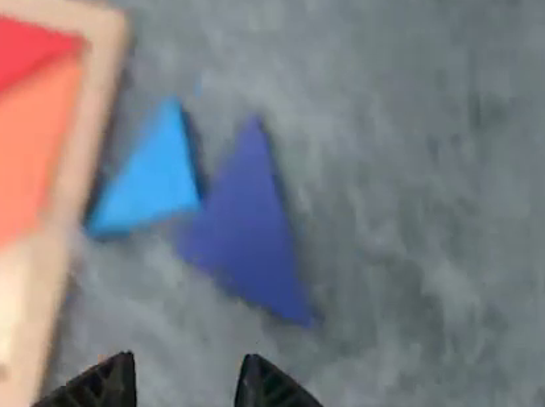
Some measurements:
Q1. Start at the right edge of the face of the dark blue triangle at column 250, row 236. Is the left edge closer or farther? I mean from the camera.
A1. closer

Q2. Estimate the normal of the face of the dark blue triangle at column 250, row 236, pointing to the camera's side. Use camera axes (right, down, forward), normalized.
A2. x=0.22, y=-0.03, z=-0.97

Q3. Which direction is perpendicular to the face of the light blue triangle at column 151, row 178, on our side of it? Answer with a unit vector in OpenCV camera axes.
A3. x=0.21, y=-0.03, z=-0.98

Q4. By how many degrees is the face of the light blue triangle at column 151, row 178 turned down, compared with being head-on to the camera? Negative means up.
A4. -4

